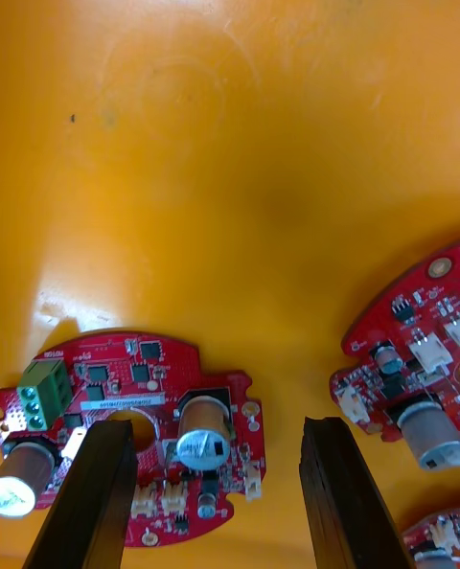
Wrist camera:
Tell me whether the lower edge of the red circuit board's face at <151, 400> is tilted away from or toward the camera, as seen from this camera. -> Away.
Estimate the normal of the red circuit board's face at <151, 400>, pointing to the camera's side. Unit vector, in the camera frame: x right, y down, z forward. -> [0.03, 0.34, -0.94]
